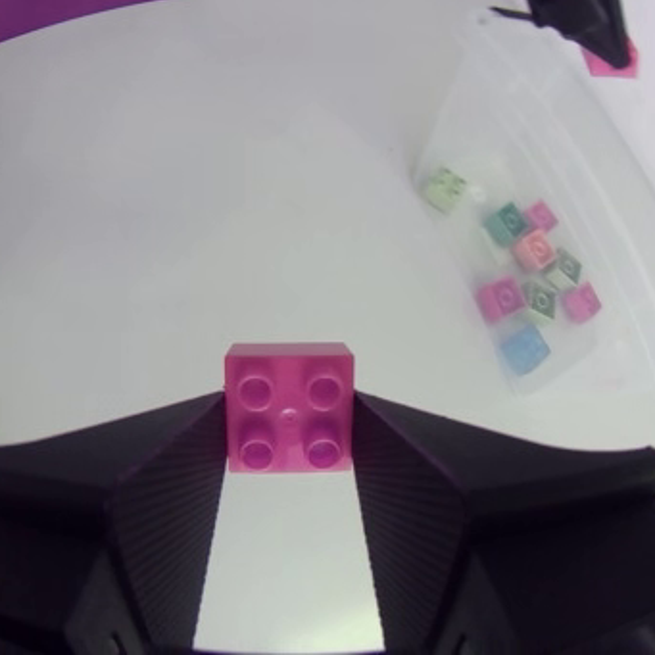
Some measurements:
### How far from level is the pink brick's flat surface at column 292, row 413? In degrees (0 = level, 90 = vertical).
21 degrees

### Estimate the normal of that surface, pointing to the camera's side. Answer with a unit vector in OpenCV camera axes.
x=0.12, y=0.07, z=-0.99

